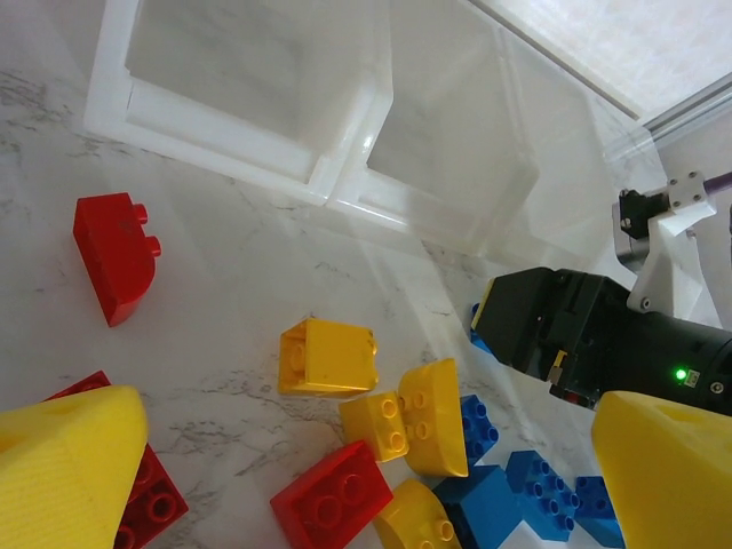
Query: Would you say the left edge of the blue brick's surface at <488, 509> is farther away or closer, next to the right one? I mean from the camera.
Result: closer
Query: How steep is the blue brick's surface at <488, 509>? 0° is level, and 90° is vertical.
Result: 3°
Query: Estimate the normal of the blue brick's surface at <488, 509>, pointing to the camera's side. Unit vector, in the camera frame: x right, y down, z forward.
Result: [0.54, -0.38, -0.75]
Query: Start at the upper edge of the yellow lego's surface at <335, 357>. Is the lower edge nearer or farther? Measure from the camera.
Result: nearer
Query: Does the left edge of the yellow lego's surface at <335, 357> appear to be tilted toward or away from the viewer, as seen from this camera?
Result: toward the viewer
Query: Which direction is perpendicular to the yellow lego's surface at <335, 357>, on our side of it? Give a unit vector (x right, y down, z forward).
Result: [0.54, -0.34, -0.77]
